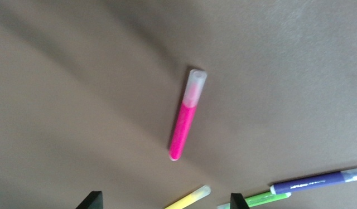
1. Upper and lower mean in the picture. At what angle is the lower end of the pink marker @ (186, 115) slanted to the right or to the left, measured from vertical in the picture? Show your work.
Ends: lower (173, 160); upper (200, 69)
Result: 16 deg left
